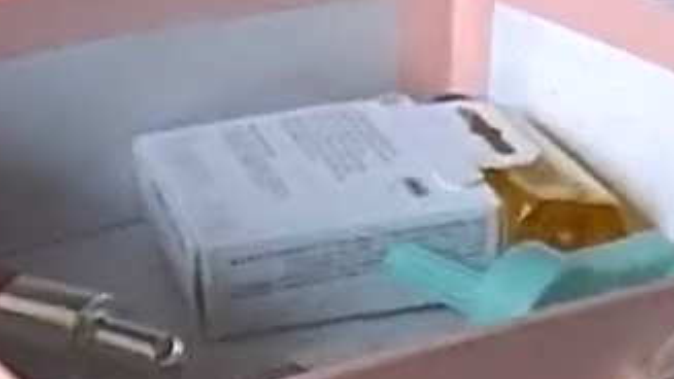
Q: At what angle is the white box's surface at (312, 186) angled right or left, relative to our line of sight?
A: 6 deg left
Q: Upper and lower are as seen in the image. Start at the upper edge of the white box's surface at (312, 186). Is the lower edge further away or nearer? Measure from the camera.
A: nearer
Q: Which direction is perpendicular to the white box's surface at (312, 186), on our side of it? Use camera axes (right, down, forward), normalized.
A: [-0.04, -0.89, -0.45]
